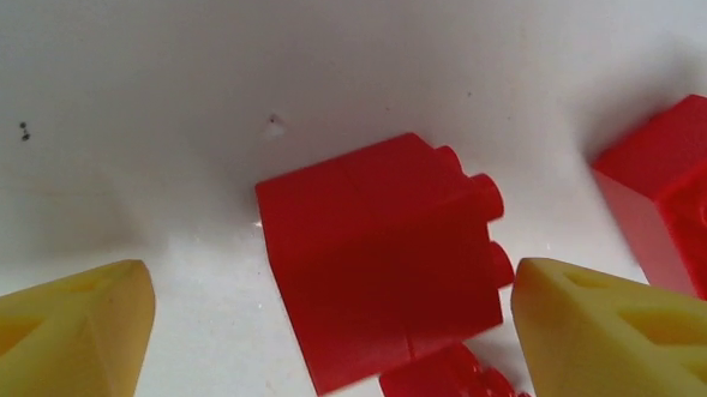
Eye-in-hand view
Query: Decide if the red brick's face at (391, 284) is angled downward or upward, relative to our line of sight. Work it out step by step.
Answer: Normal (right, down, forward): (0.25, 0.40, -0.88)
Result: Downward
